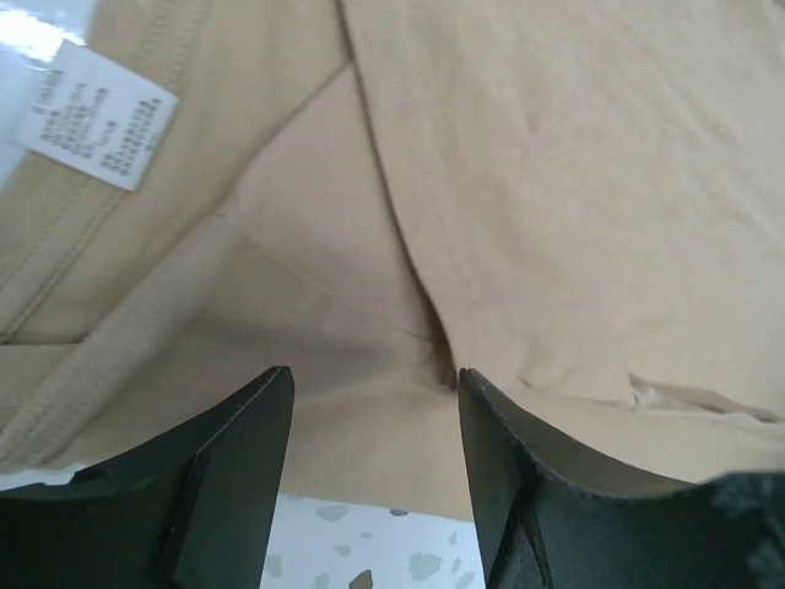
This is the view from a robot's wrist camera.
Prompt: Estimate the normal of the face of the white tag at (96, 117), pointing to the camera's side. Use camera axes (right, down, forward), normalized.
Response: [0.41, 0.20, -0.89]

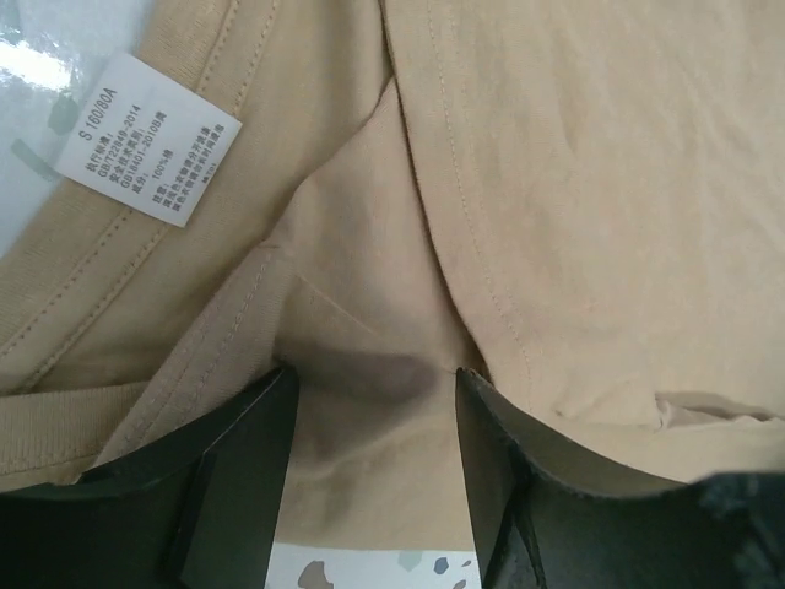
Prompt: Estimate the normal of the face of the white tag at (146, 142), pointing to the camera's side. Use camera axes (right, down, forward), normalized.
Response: [0.49, 0.26, -0.83]

